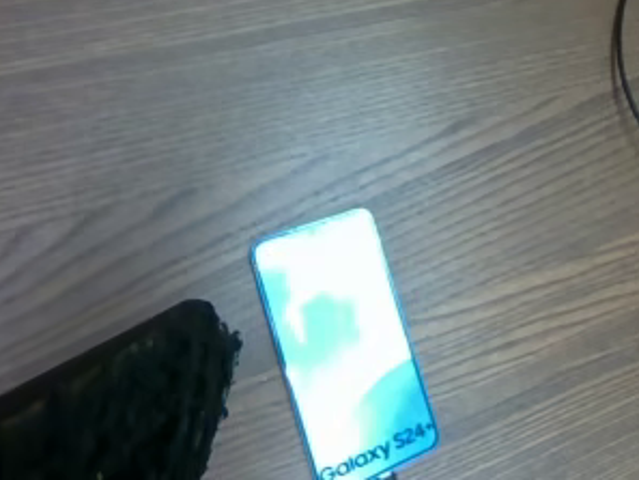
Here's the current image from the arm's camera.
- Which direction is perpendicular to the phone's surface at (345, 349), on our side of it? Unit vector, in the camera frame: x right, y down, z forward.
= [0.08, -0.06, -0.99]
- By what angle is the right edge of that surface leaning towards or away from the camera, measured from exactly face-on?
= 7° away.
